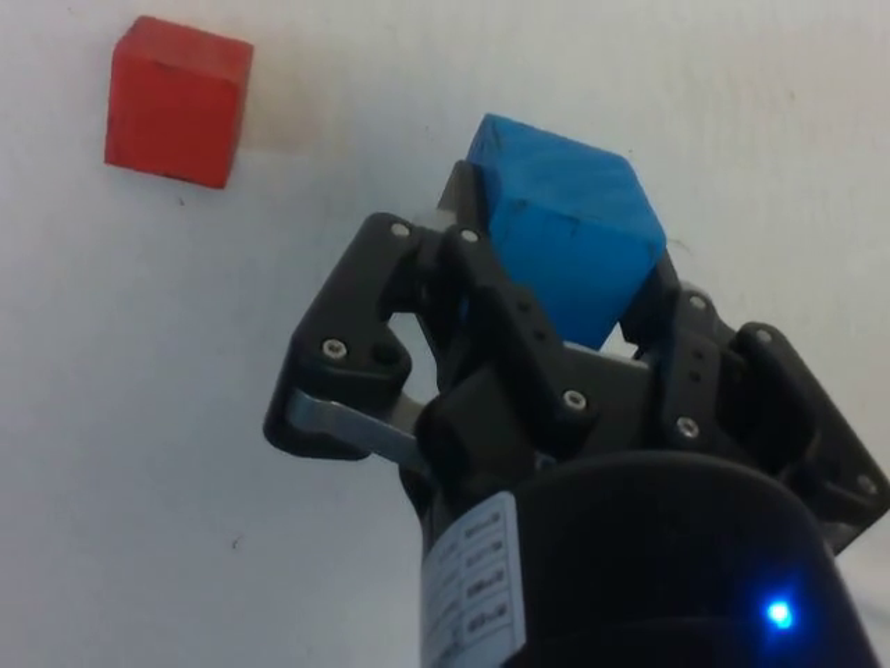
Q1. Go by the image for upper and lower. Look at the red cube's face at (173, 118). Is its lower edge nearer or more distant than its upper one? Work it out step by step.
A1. Normal (right, down, forward): x=0.09, y=0.58, z=-0.81
Result: more distant

